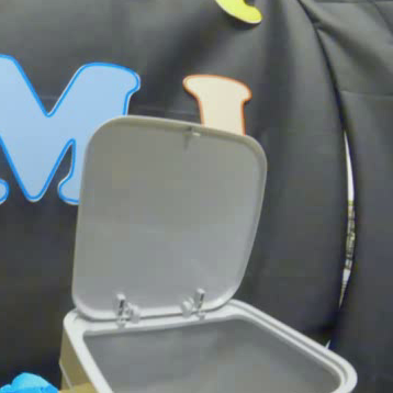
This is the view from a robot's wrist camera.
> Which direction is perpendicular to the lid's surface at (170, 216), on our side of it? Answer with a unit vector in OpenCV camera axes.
x=0.57, y=0.20, z=-0.80
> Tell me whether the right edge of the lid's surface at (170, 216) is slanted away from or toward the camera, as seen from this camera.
away from the camera
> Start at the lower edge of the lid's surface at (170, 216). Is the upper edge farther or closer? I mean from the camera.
closer
